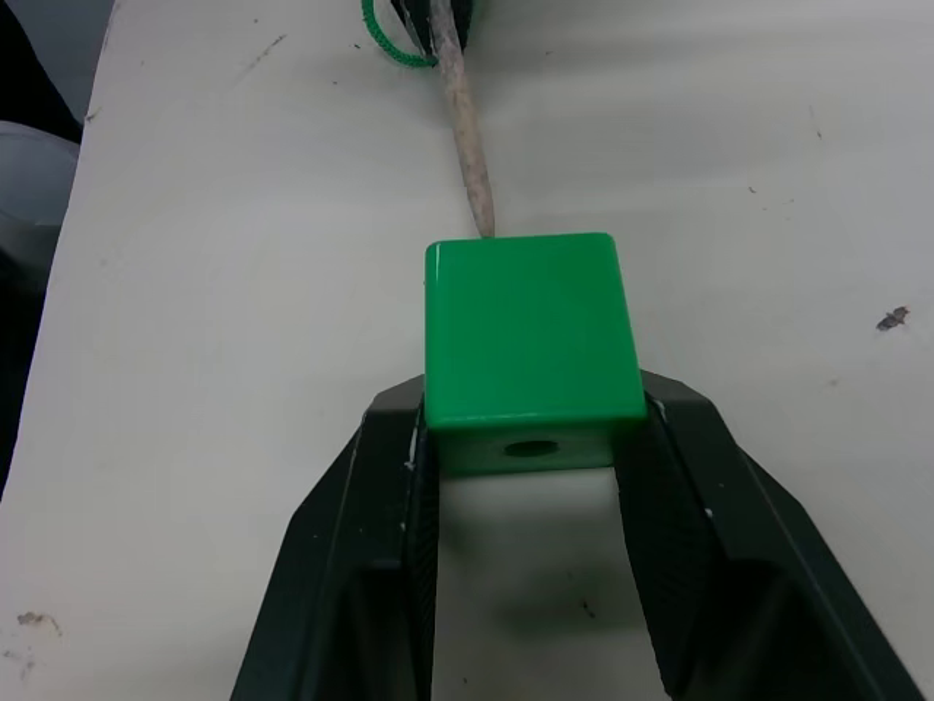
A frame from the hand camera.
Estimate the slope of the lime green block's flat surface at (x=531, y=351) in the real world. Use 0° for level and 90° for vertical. 2°
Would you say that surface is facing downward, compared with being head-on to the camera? no
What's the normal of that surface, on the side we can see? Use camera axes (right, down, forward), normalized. (-0.04, -0.42, -0.91)
